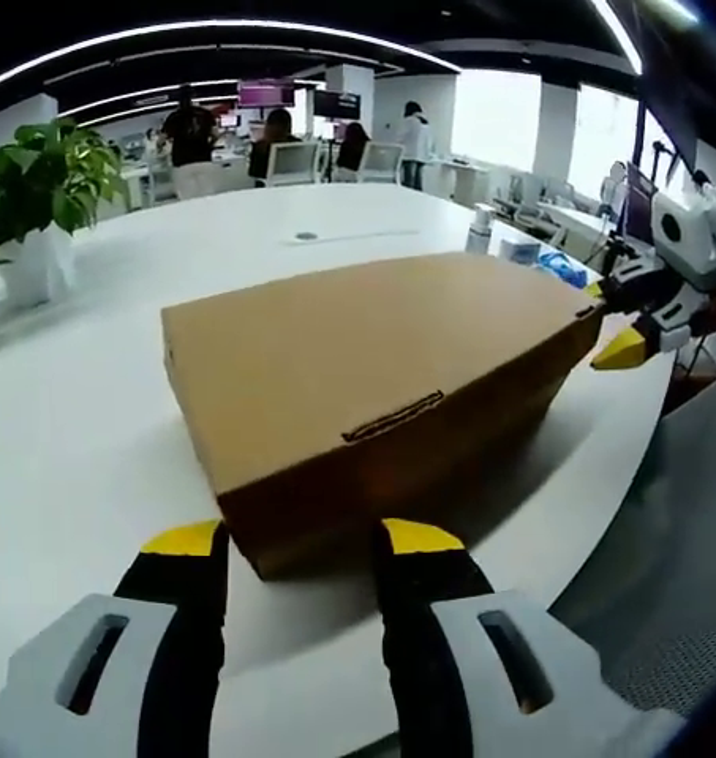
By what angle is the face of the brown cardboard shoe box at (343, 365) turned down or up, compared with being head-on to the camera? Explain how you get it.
Normal (right, down, forward): (0.05, -0.80, -0.59)
Result: up by 56 deg
